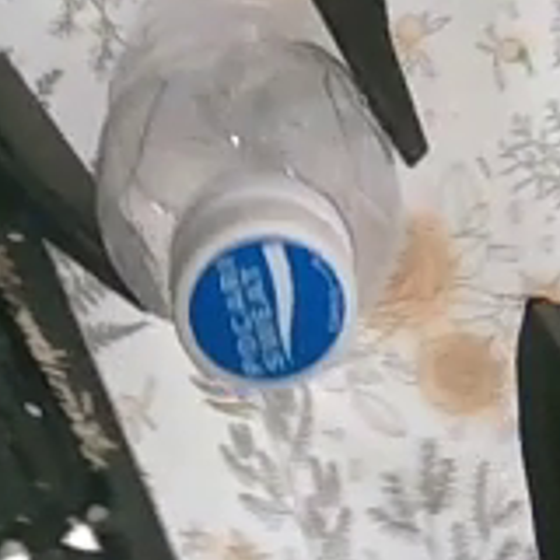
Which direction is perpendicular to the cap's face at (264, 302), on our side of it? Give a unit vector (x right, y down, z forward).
x=0.01, y=0.32, z=-0.95
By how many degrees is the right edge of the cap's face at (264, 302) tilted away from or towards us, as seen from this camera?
0 degrees
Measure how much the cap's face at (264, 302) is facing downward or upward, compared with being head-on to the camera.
downward by 20 degrees
